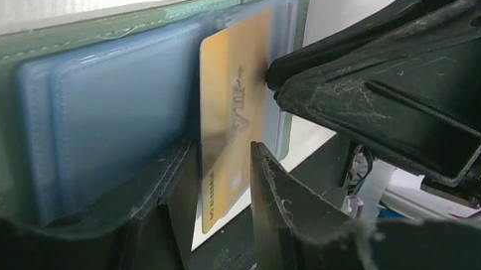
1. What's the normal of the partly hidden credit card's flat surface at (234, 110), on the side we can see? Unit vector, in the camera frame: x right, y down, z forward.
(0.85, 0.31, -0.42)
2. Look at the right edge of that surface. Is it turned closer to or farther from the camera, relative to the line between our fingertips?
Farther from the camera.
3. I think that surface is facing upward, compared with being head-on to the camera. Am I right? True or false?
False.
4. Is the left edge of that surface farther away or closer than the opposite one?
Closer.
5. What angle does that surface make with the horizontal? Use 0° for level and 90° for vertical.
6 deg.
